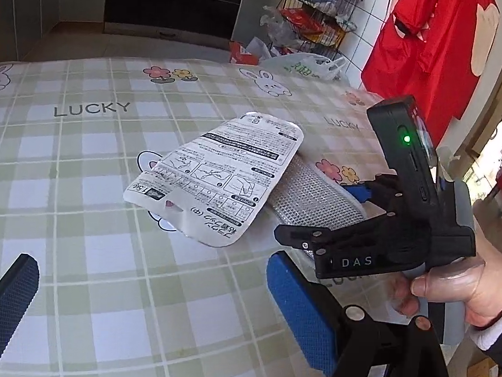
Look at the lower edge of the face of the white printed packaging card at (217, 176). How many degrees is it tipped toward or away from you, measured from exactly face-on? toward by 48°
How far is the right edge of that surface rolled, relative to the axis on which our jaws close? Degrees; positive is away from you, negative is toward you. -15
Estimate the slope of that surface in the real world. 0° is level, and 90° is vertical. 22°
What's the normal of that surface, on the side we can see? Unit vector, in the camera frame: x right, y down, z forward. x=-0.01, y=-0.72, z=-0.70
